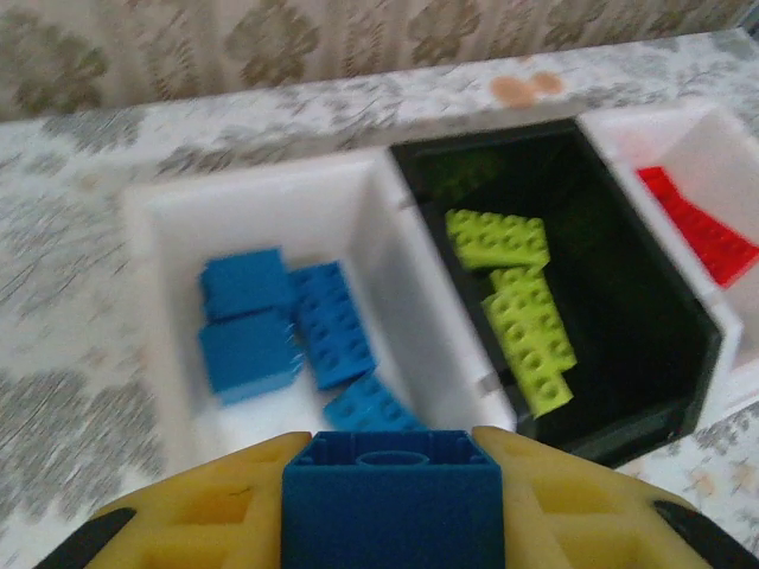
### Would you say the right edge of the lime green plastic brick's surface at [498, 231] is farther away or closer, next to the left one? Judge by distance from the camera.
farther away

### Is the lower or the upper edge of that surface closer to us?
lower

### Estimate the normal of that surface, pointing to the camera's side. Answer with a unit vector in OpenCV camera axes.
(0.19, -0.40, -0.90)

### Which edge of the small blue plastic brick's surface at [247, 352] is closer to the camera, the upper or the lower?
lower

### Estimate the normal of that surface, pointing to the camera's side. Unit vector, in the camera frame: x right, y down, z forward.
(0.19, -0.46, -0.87)

